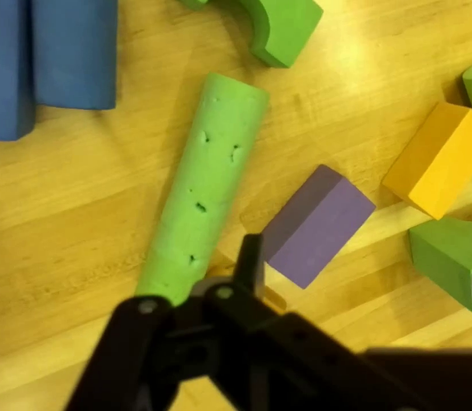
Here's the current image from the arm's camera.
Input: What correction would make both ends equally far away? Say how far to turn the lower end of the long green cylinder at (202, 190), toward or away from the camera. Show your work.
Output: Ends: lower (160, 301); upper (243, 81)
Axis, upper to lower (right, down, forward): (-0.35, 0.91, 0.23)
Result: turn it toward the camera by 14 degrees
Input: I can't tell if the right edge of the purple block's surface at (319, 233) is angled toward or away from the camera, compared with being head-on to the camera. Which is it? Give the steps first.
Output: Normal (right, down, forward): (0.09, 0.26, -0.96)
Result: away
